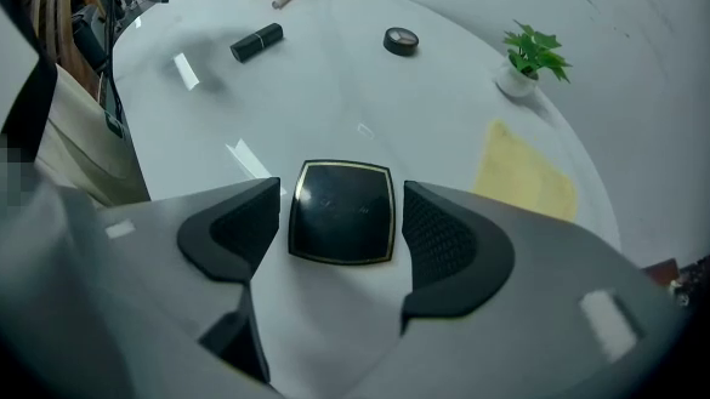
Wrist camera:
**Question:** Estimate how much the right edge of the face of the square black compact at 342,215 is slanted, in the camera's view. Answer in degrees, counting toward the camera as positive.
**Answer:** -4

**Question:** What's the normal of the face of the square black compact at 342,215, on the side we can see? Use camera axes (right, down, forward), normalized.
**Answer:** (0.12, -0.14, -0.98)

